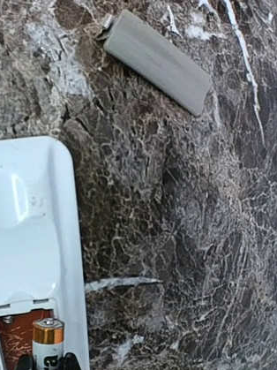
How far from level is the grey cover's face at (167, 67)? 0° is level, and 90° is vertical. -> 7 degrees
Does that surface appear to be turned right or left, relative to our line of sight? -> right
